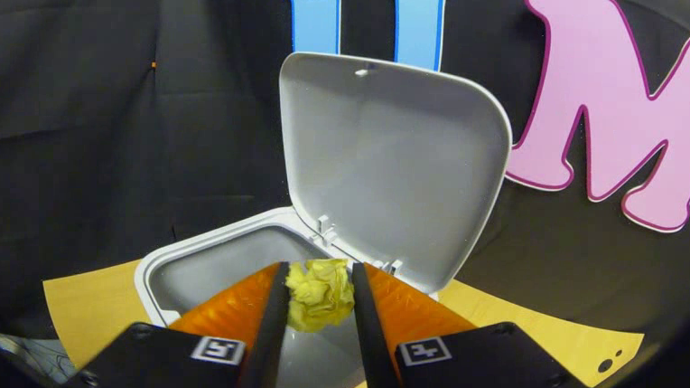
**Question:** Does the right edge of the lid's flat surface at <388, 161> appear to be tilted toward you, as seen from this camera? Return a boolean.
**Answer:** True

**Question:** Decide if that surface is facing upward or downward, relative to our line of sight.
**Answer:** Downward

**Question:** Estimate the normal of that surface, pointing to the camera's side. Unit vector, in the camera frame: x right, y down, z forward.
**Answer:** x=-0.70, y=0.40, z=-0.59

